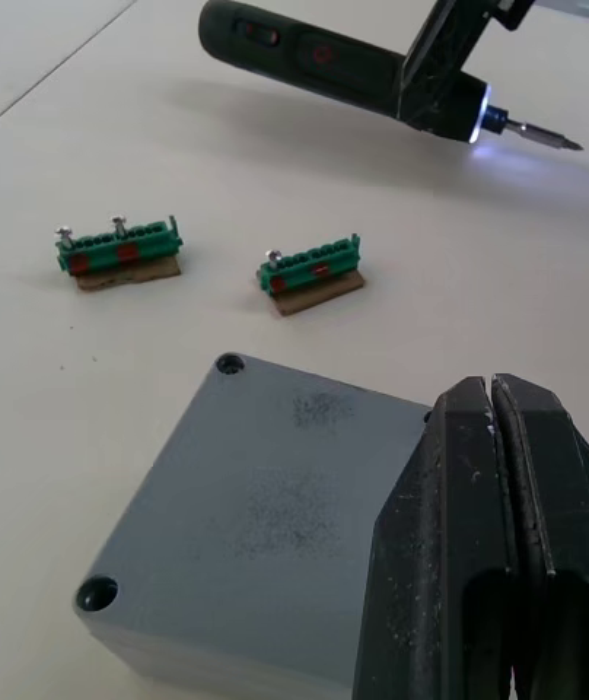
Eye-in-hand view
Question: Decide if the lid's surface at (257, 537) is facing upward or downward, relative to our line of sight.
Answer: up

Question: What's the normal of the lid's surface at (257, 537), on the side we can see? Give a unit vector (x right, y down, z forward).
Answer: x=0.01, y=-0.66, z=-0.75

